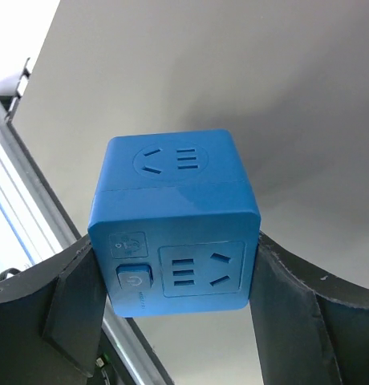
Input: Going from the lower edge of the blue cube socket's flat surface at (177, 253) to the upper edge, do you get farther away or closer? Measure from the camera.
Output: closer
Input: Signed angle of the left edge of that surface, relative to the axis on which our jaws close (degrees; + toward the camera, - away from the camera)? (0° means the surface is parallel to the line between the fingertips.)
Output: 2
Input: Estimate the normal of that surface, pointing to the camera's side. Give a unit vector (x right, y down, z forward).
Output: x=0.04, y=0.57, z=-0.82
